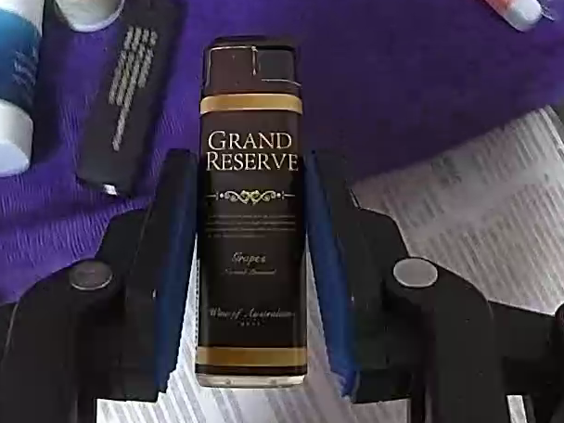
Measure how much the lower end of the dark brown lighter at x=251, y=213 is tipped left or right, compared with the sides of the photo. 2° left
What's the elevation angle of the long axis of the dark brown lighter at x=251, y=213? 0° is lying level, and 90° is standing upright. 8°
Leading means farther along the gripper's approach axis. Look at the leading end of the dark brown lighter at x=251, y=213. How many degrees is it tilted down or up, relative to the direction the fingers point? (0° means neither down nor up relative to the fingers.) 48° up
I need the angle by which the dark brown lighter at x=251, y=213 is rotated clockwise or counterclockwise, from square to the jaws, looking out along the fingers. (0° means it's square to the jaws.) 2° clockwise
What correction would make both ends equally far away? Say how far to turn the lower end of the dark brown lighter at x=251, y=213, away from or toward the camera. turn it 8° away from the camera
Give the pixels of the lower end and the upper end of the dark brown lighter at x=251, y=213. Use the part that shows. x=246, y=386 and x=256, y=38
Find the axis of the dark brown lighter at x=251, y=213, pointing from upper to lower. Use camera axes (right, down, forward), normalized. (-0.01, 0.99, -0.13)
